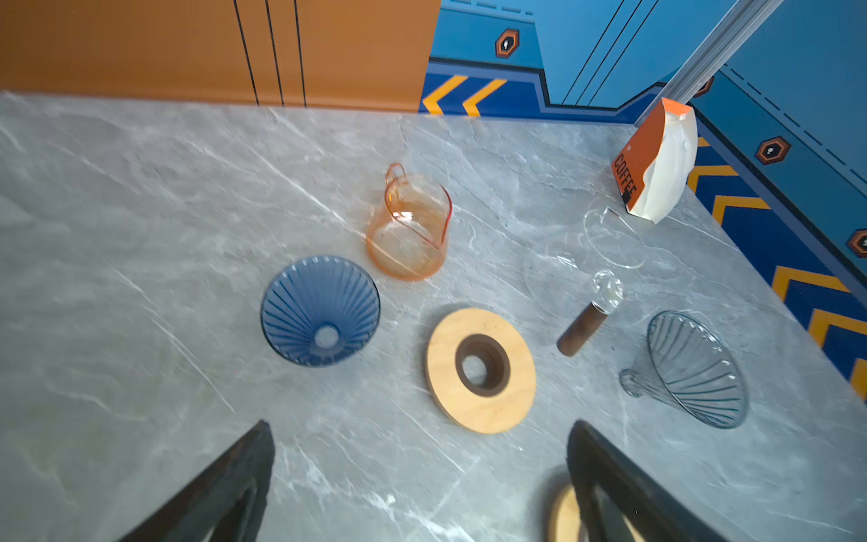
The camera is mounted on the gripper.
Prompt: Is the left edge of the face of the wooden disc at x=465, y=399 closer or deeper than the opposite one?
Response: Closer.

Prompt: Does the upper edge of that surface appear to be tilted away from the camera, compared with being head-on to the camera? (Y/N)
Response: Y

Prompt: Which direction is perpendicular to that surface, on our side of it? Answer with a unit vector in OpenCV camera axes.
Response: [0.26, -0.51, -0.82]

